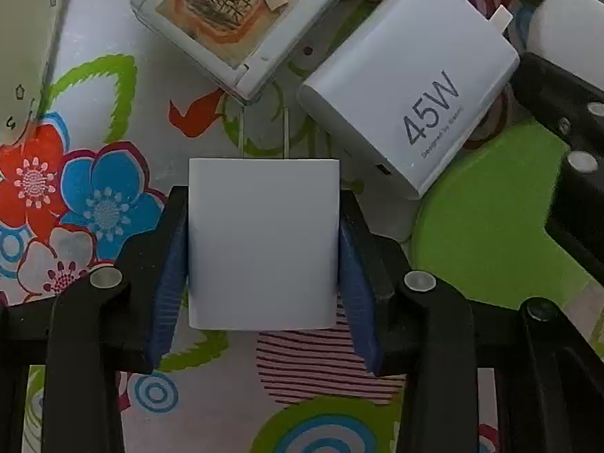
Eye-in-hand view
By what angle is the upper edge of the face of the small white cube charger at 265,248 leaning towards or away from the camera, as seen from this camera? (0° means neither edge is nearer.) Towards by 8 degrees.
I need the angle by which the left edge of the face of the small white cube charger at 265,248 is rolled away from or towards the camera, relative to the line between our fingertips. 0 degrees.
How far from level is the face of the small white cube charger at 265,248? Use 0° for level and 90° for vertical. 0 degrees.
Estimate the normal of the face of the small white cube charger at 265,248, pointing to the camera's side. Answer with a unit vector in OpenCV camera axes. x=0.12, y=0.09, z=-0.99
